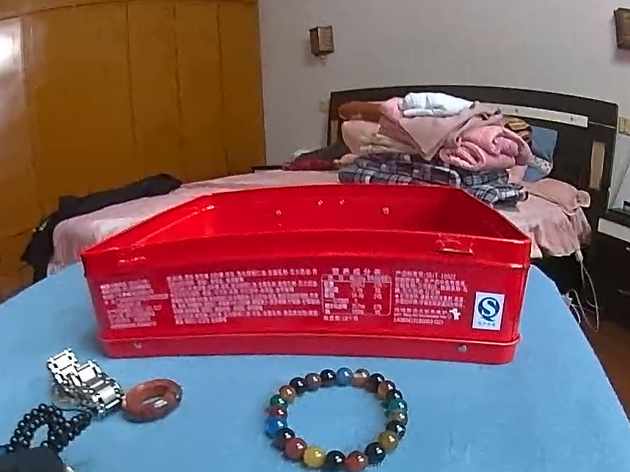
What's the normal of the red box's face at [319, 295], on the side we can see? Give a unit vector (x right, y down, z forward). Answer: [-0.13, 0.20, -0.97]
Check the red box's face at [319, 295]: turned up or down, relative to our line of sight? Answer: down
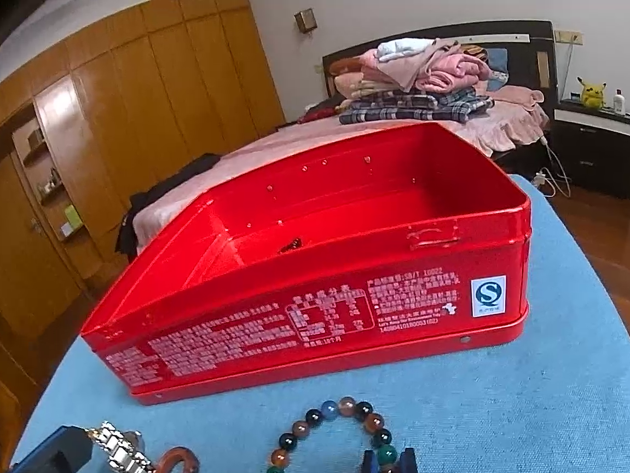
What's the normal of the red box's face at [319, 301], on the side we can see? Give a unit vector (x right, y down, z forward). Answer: [-0.12, 0.44, -0.89]
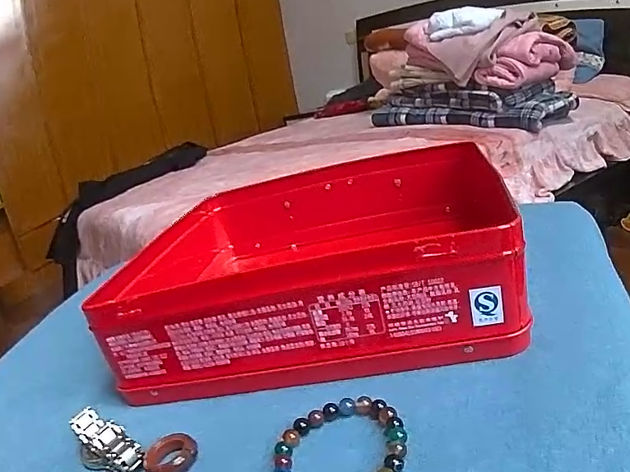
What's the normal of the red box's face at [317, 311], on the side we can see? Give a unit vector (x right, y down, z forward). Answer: [-0.19, 0.32, -0.93]
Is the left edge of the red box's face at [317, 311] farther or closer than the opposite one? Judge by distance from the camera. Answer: farther
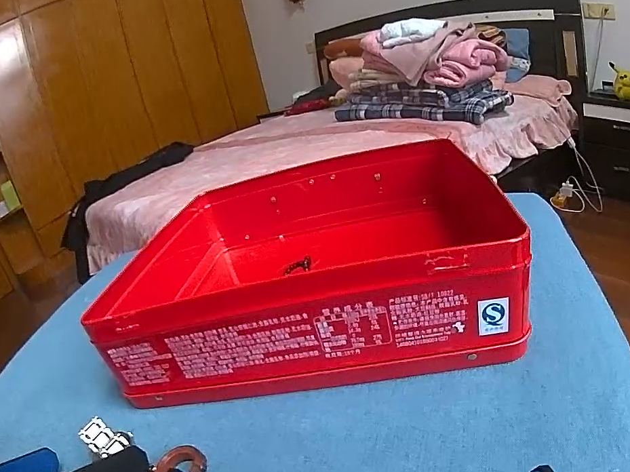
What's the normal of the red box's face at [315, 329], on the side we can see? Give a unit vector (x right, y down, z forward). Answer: [-0.11, 0.39, -0.91]
